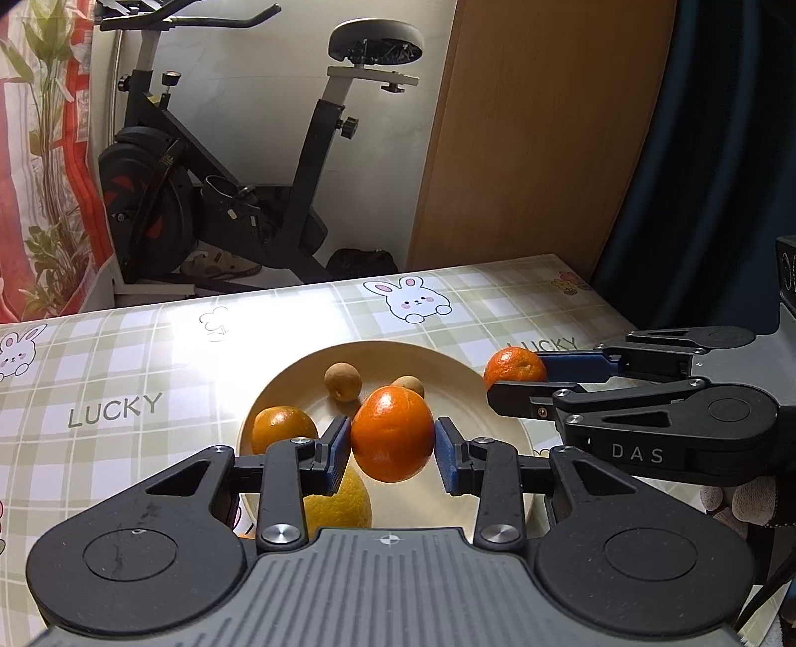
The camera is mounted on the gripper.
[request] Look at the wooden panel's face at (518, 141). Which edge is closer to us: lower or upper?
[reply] The upper edge.
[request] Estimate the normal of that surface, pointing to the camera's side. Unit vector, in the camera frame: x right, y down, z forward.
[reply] x=-0.10, y=0.62, z=-0.78
